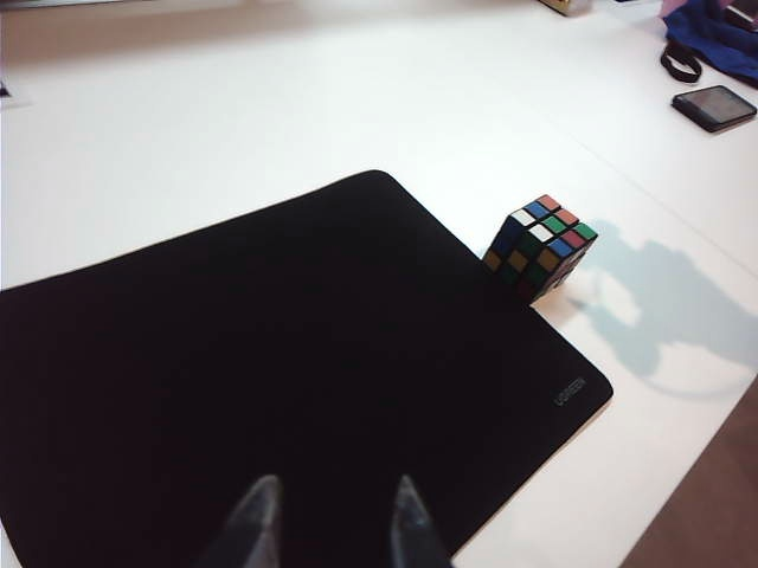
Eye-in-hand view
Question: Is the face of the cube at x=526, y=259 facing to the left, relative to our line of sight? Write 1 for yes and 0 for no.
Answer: 1

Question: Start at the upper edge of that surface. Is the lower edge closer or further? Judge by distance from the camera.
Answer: Further.

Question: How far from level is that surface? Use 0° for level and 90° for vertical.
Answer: 88°.

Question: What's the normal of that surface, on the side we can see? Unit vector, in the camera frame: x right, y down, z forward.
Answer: (-0.68, 0.39, -0.62)

